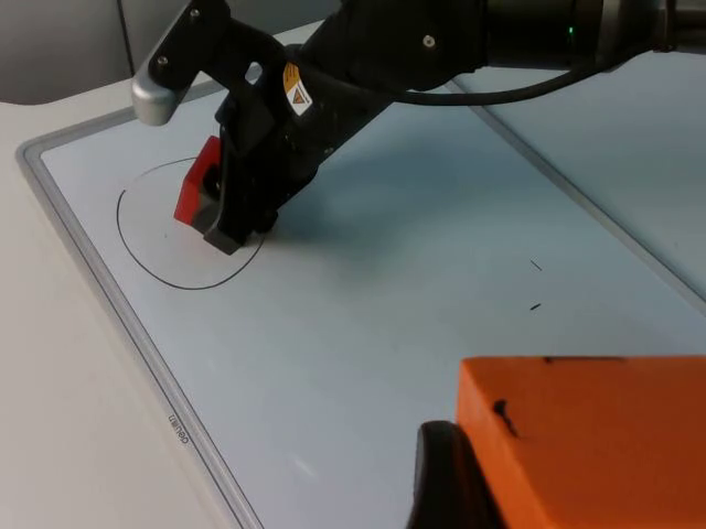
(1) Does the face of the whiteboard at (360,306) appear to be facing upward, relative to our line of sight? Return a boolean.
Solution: True
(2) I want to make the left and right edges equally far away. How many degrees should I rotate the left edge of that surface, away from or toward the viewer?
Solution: Turn it 7 degrees away from the viewer.
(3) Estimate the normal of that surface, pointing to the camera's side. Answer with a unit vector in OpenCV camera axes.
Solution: (0.09, -0.62, -0.78)
